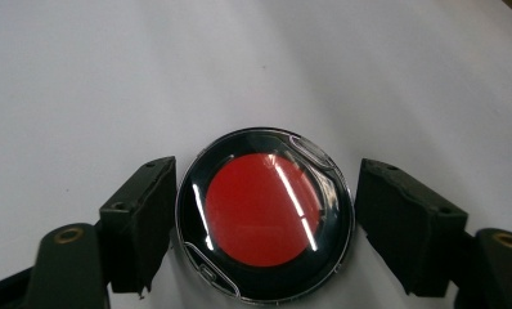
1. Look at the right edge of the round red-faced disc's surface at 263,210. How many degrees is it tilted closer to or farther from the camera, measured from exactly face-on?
5 deg farther from the camera
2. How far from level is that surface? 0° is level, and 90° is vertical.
2 deg
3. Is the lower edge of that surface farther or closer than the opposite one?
Closer
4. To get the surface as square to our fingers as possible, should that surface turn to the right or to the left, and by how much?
Turn it 1 deg to the right
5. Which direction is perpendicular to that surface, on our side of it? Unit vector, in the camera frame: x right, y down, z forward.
[0.06, -0.35, -0.93]
